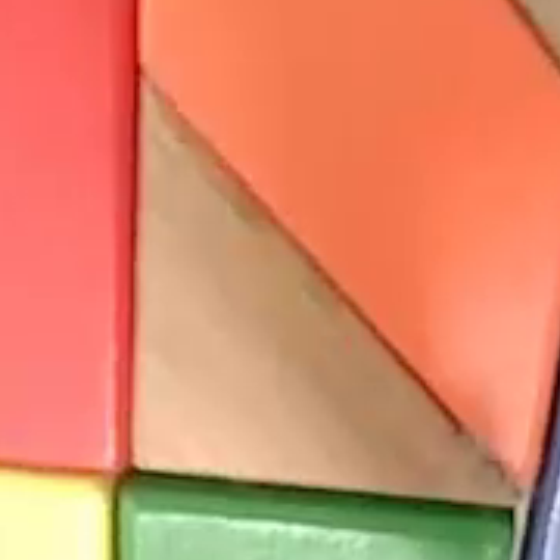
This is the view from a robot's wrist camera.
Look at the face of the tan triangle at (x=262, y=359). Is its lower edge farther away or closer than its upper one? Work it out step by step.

Normal (right, down, forward): x=-0.09, y=0.42, z=-0.90
Result: farther away

